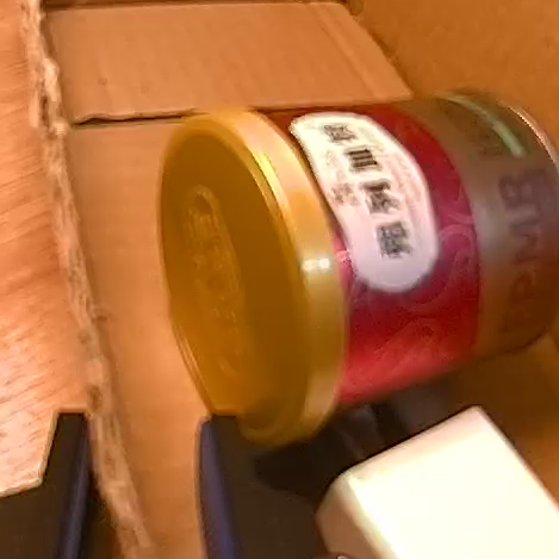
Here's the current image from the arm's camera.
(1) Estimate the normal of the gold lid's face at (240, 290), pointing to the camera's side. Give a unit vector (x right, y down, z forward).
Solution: [-0.83, 0.23, -0.51]
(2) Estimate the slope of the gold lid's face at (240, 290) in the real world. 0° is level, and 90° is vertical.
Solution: 90°
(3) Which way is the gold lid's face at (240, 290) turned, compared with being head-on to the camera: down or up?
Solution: down
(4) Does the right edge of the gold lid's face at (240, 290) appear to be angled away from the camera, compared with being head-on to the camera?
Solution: no
